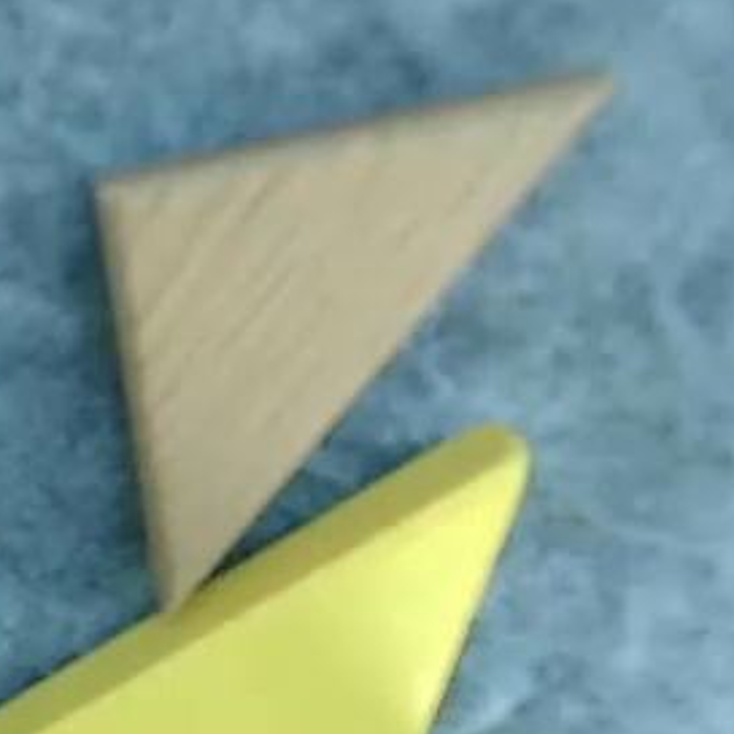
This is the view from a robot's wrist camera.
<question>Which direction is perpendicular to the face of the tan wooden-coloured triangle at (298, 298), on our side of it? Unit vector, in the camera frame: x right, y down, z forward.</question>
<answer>(0.29, 0.28, -0.92)</answer>
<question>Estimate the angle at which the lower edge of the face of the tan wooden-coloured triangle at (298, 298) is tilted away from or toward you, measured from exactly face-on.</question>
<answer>13 degrees away</answer>
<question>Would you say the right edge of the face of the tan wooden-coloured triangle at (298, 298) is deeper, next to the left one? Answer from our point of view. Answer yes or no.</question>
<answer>yes</answer>
